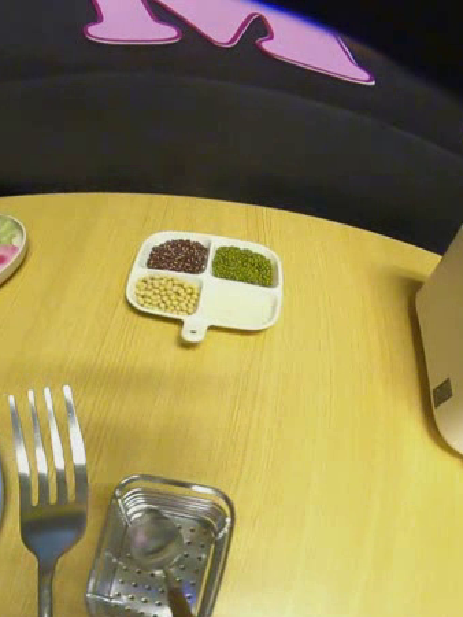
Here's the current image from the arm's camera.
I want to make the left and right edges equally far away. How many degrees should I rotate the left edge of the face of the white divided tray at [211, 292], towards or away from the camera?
Turn it away from the camera by 2 deg.

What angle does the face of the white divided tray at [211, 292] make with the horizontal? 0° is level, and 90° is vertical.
0 deg.

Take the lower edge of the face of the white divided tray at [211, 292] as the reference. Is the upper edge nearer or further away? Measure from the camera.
Further away.

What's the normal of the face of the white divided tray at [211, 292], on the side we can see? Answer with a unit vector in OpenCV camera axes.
x=0.07, y=-0.70, z=-0.71

